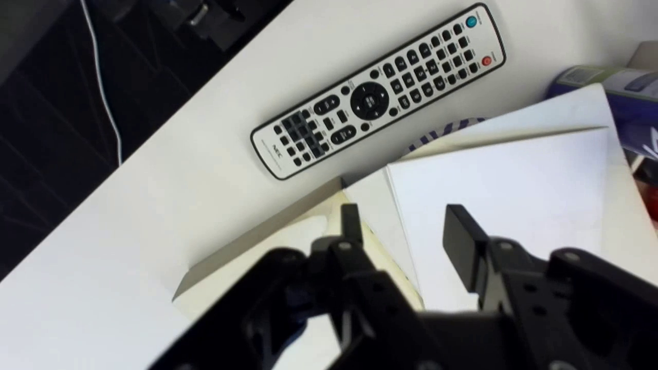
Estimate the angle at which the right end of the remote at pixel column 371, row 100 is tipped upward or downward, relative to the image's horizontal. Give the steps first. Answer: Ends: right column 498, row 30; left column 261, row 161
Result: 29 deg upward.
